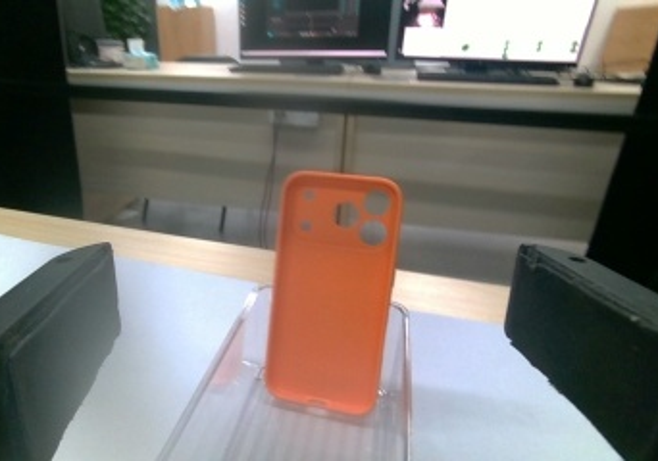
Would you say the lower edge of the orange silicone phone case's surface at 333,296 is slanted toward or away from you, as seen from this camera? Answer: away from me
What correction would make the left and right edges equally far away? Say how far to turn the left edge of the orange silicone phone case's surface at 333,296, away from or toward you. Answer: turn it 6 degrees toward me
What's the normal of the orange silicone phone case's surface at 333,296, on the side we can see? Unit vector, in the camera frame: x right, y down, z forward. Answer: [-0.11, 0.08, -0.99]
